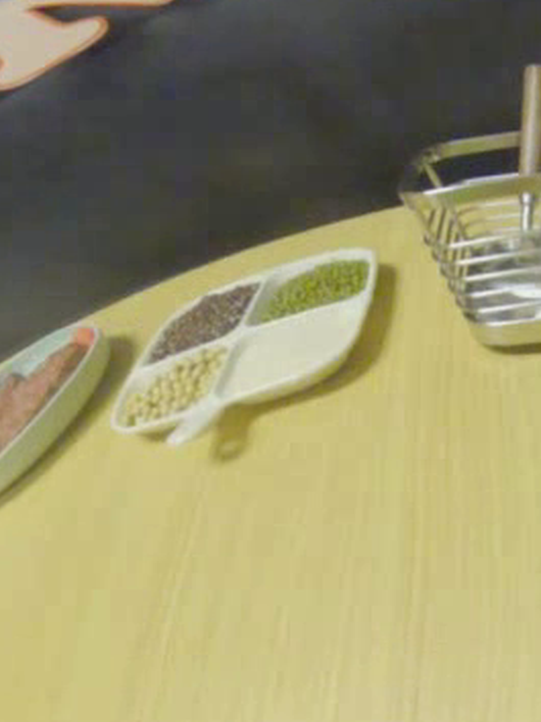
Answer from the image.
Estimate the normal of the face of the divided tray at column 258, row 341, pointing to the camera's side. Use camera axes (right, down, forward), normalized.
(-0.48, -0.72, -0.50)
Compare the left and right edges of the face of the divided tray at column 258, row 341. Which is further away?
Left
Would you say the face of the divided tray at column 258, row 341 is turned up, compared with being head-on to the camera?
Yes
